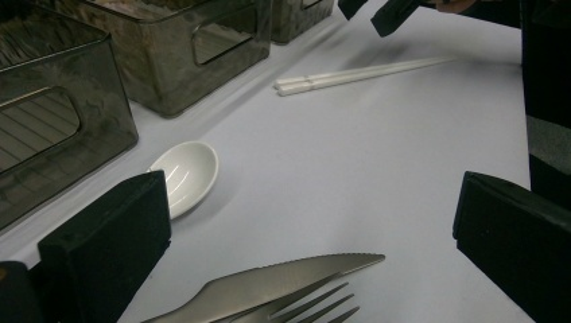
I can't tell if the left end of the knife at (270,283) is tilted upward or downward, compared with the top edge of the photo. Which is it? Down.
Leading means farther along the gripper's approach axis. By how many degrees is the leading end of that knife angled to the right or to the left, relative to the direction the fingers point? Right by 71 degrees.
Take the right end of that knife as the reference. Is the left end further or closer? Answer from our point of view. Closer.
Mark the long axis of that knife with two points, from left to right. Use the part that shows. (145,319) and (382,251)
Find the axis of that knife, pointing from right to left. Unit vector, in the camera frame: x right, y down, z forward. x=-0.94, y=0.15, z=-0.29
